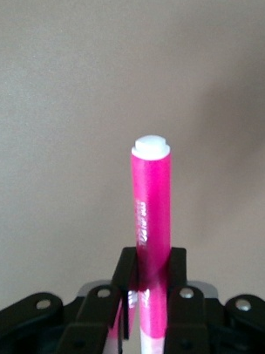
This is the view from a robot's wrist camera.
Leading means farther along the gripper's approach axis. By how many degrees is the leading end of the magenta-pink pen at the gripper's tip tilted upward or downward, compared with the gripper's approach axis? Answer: Down by 75°.
